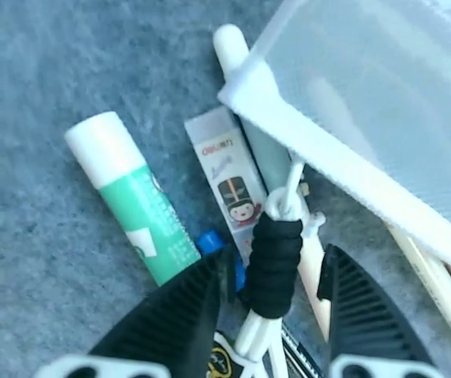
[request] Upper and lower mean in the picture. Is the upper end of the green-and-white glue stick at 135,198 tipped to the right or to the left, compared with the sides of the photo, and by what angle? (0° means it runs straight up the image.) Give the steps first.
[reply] Ends: upper 87,119; lower 180,272
Result: 31 degrees to the left
